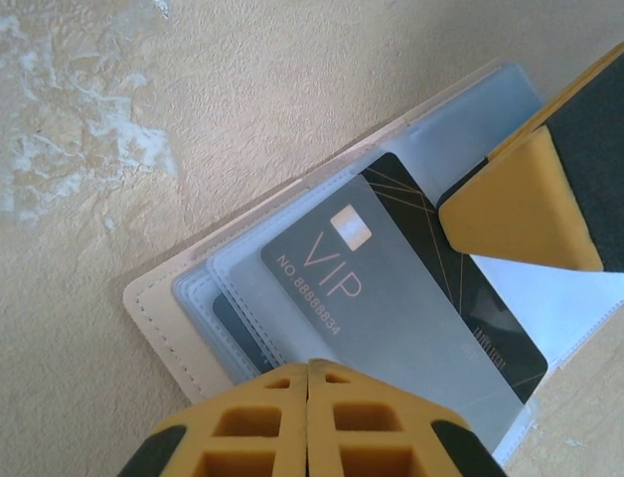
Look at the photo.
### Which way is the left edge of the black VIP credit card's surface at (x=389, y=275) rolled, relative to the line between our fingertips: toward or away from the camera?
Toward the camera

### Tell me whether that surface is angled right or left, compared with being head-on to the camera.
Right

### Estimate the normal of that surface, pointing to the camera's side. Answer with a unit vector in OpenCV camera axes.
[0.33, -0.15, -0.93]

